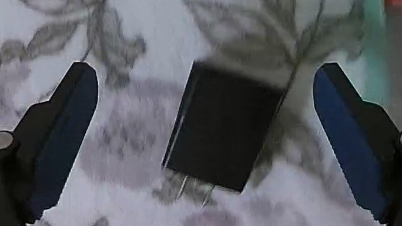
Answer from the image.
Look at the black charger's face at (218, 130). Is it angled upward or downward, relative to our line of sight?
Down.
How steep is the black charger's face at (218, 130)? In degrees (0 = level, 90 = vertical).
4 degrees.
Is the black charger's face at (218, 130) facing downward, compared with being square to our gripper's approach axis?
No.
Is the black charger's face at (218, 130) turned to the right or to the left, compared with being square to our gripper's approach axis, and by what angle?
3 degrees left.
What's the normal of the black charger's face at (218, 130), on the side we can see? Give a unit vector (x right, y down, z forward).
x=-0.04, y=0.19, z=-0.98
